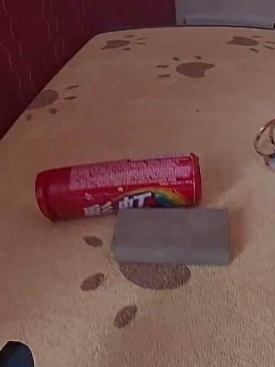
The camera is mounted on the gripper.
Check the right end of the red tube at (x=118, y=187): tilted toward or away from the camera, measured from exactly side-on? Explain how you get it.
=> Ends: right (x=201, y=179); left (x=35, y=198)
Axis, left to right (right, down, forward): [0.99, -0.10, -0.13]
Result: Toward the camera.
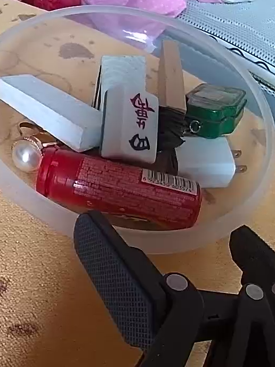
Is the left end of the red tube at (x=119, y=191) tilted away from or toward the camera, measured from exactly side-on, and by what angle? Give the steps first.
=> Ends: left (x=37, y=168); right (x=199, y=212)
Axis, right to left (right, down, forward): [-0.96, -0.26, -0.10]
Result: 3° toward the camera.
